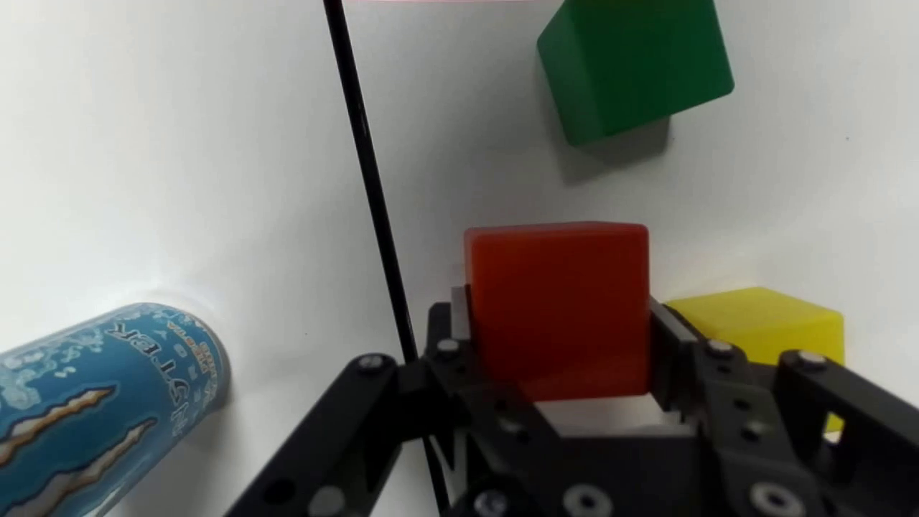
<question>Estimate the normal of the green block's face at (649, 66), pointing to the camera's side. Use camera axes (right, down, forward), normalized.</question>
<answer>(0.02, 0.19, -0.98)</answer>
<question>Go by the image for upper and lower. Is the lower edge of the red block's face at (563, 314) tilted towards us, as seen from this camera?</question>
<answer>No.</answer>
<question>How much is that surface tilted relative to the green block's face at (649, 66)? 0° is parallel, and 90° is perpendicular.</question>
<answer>4°.</answer>
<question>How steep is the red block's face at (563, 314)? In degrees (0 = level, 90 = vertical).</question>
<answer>3°.</answer>
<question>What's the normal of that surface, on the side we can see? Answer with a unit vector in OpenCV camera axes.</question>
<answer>(0.02, 0.12, -0.99)</answer>
